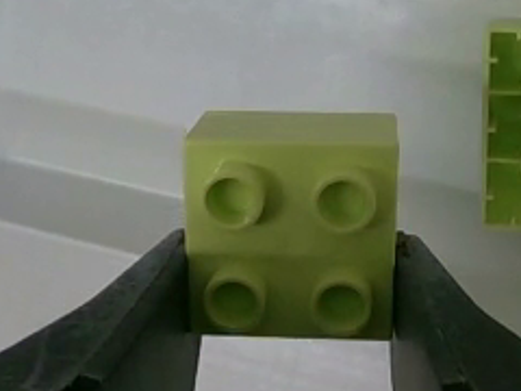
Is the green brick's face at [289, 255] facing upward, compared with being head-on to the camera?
No
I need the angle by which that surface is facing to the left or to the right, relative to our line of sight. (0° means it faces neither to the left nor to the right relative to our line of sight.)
To the left by 4°
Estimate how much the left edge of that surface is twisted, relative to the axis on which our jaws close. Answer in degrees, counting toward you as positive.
-1
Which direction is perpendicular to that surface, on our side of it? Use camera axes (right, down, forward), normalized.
(-0.10, 0.32, -0.94)
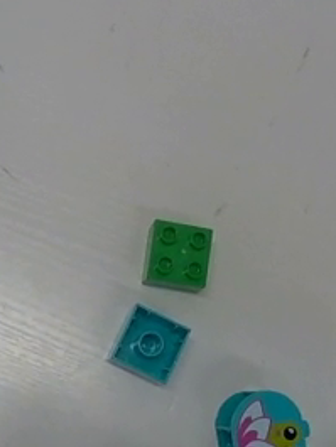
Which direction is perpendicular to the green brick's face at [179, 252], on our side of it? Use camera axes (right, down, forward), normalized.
(0.15, -0.20, -0.97)
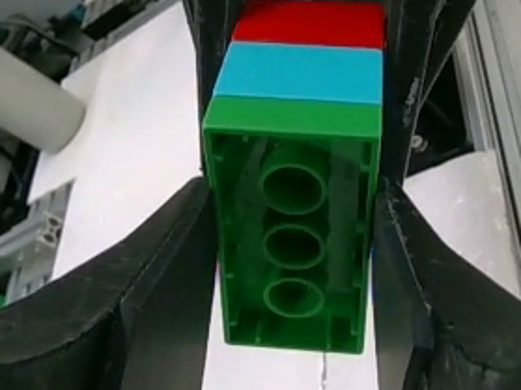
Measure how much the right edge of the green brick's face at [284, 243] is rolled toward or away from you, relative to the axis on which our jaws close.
Toward me by 4°
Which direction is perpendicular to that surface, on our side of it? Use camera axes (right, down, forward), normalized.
(-0.14, 0.67, -0.73)
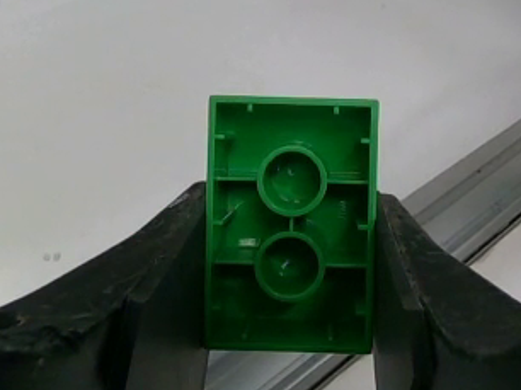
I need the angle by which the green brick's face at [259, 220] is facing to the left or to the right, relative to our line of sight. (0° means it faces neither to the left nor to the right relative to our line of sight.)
To the left by 5°
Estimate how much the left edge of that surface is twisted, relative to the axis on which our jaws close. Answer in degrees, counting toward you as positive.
1
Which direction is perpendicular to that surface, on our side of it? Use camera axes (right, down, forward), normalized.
(-0.08, 0.05, -0.99)
